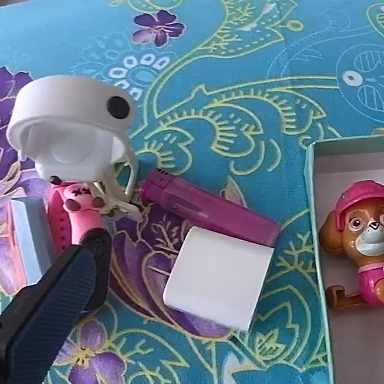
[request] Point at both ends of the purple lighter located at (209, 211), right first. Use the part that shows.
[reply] (276, 239) and (143, 180)
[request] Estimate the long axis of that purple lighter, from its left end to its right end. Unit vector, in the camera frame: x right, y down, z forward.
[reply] x=0.87, y=0.38, z=-0.31
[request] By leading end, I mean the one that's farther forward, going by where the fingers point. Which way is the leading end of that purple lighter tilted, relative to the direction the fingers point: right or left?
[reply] Left
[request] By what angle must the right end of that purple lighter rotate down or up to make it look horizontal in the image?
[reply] Turn it 24 degrees up
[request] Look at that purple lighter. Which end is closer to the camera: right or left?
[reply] The right end
